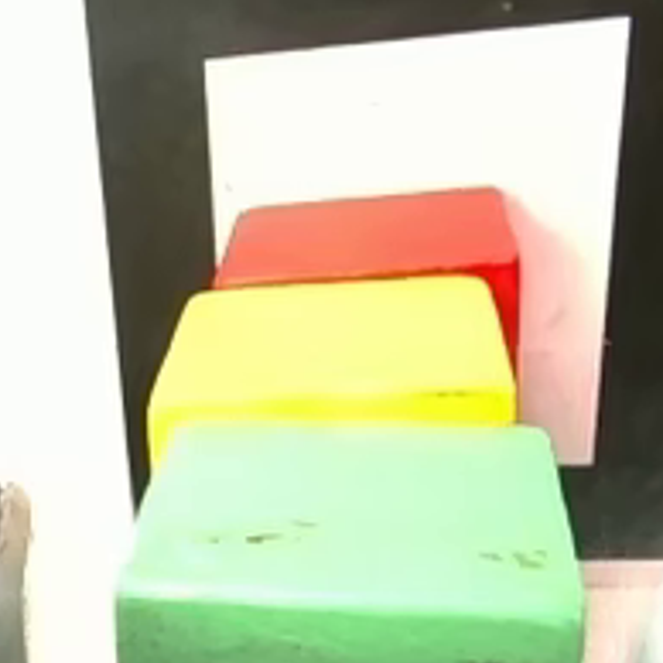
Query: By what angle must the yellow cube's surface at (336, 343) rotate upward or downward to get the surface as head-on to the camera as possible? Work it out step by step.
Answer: Normal (right, down, forward): (-0.04, -0.94, -0.34)
Result: turn it down by 69°
